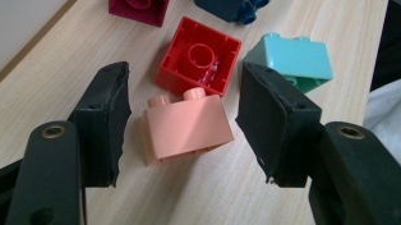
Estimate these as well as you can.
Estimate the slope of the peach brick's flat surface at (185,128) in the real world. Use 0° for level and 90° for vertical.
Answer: 1 degree
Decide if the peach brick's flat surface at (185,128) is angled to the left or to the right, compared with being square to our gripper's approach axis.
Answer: Right
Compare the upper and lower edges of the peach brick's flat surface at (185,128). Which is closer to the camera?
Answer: Lower
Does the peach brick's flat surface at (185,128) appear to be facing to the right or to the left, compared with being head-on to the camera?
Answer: Right
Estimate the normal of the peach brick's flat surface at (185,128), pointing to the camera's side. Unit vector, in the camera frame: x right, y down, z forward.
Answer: (0.27, -0.24, -0.93)
